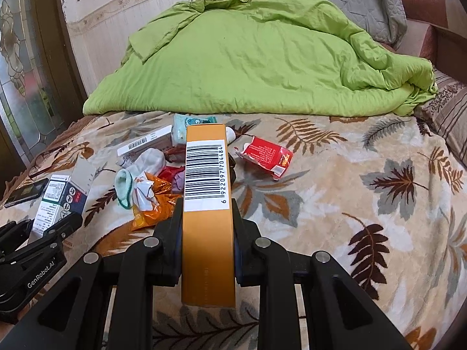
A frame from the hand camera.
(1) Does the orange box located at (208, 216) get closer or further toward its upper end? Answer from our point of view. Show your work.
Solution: Ends: upper (206, 123); lower (209, 308)
Axis, lower to upper (right, down, forward): x=-0.08, y=-0.90, z=0.43
Result: further
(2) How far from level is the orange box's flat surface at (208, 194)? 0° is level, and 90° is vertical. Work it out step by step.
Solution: Normal (right, down, forward): x=0.04, y=-0.46, z=-0.89
Up: x=-0.07, y=-0.76, z=-0.65
Result: 23°
